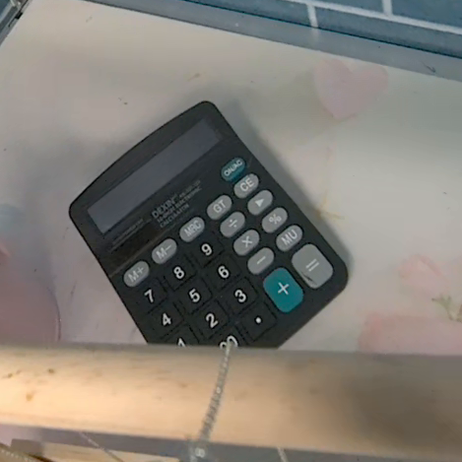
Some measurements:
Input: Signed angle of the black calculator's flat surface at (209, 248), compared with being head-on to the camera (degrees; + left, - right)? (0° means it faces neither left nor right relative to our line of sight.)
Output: 9
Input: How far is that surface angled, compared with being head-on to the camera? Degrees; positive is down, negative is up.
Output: -18
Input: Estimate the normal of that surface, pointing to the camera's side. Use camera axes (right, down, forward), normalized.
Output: (-0.12, -0.32, -0.94)
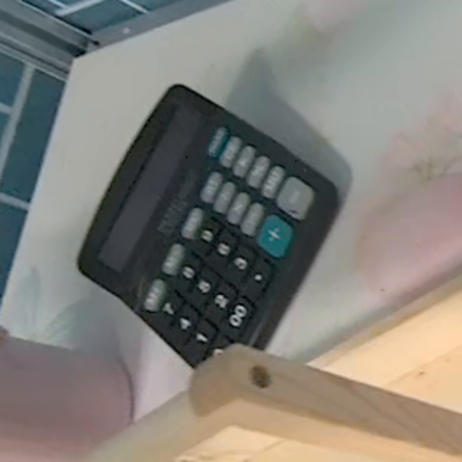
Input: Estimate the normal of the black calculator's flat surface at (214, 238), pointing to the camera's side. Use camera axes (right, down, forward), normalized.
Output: (-0.73, -0.25, -0.63)
